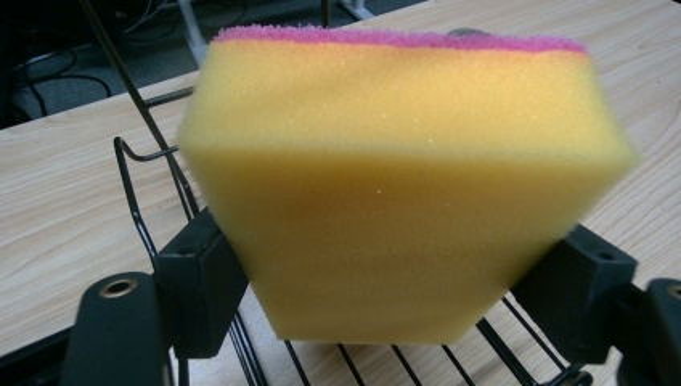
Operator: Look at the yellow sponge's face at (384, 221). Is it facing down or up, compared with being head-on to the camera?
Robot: Down.
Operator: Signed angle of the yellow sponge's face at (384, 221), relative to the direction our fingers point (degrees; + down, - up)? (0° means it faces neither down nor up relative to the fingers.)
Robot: 36
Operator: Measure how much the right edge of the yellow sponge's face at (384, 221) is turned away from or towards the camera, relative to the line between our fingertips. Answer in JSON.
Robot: {"direction": "towards", "degrees": 2}
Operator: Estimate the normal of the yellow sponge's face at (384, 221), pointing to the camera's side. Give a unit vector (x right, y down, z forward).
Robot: x=-0.04, y=0.80, z=-0.60
